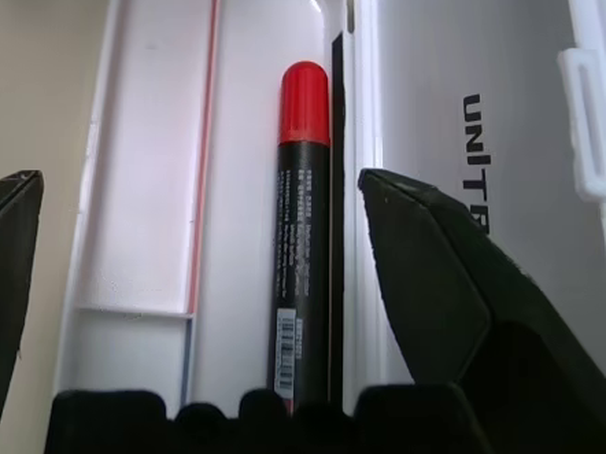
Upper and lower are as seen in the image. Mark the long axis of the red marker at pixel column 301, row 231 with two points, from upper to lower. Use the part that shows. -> column 304, row 62 and column 297, row 411
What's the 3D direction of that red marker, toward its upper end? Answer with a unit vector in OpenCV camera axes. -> [0.03, -0.98, 0.20]
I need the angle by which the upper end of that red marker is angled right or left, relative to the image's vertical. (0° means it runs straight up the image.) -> Right by 1°
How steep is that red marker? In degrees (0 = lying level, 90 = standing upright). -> 0°
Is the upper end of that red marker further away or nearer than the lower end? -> Further away
